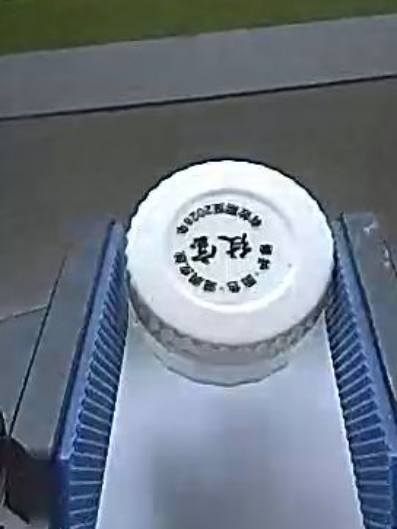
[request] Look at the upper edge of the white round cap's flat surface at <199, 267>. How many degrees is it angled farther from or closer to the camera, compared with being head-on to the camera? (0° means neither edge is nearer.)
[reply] Farther from the camera by 24 degrees.
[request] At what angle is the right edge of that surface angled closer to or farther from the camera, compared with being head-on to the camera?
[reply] 0 degrees.
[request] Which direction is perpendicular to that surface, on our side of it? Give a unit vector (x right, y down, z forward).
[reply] (0.00, -0.42, -0.91)
